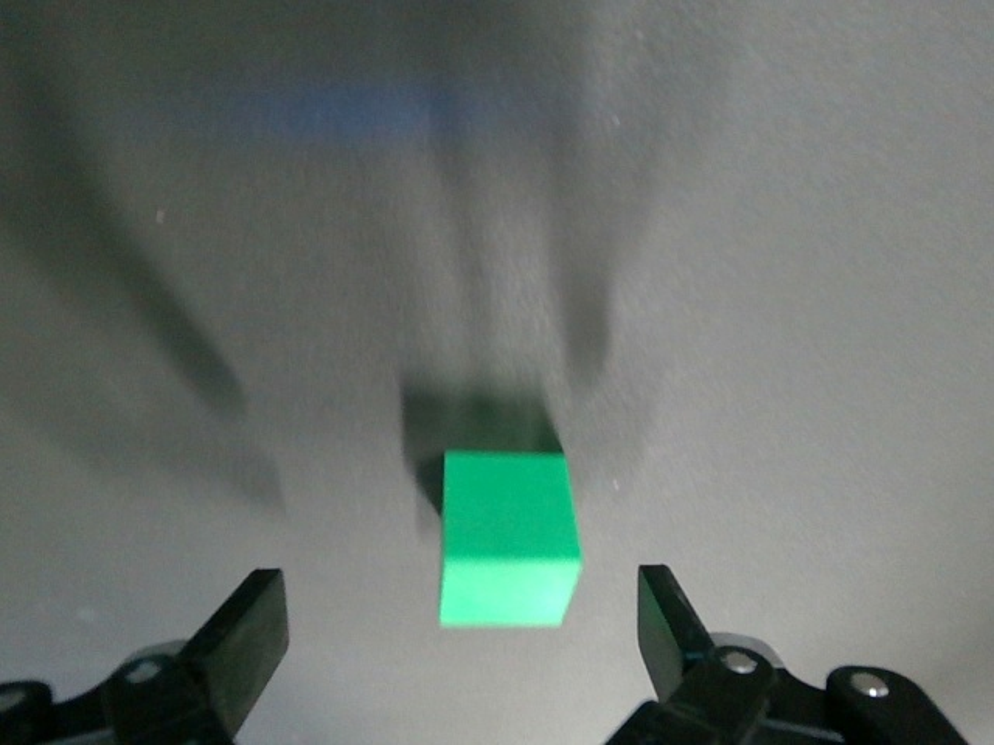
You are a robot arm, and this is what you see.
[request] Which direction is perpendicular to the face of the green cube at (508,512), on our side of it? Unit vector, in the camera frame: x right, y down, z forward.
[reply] [0.09, -0.71, -0.70]
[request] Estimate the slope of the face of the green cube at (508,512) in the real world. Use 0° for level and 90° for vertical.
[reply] 87 degrees
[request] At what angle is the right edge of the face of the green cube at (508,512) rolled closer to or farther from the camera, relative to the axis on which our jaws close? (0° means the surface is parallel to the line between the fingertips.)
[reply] Farther by 6 degrees
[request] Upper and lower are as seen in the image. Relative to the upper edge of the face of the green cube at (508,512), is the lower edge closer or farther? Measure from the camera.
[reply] Closer
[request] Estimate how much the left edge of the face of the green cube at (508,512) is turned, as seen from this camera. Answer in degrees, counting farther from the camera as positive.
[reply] -7
